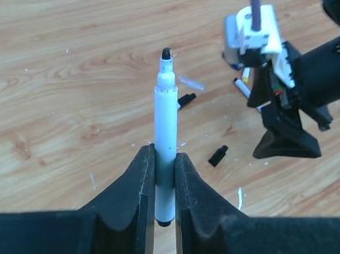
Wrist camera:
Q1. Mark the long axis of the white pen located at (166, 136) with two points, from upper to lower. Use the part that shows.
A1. (167, 48) and (164, 226)

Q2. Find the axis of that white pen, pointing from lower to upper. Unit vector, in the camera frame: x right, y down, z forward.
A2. [0.02, -0.90, -0.44]

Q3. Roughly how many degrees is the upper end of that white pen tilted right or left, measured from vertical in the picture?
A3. 1 deg right.

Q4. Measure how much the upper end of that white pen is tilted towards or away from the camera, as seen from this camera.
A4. 30 deg towards.

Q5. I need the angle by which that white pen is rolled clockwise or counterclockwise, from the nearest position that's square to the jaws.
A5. 0 deg.

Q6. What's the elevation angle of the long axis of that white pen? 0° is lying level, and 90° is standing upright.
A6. 49 deg.

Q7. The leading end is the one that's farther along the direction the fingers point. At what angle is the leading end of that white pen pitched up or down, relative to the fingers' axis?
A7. 64 deg up.

